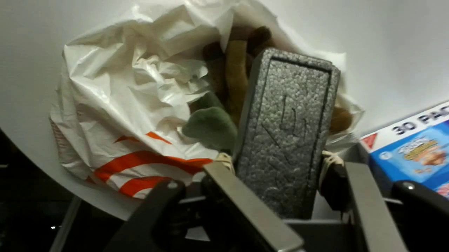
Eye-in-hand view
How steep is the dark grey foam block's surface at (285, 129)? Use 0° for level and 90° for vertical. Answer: 40°
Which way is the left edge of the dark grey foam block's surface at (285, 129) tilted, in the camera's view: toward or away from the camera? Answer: toward
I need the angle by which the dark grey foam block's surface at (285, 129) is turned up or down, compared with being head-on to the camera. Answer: 2° up
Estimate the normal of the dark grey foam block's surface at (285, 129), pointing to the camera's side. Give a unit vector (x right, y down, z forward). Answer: (0.11, -0.05, -0.99)
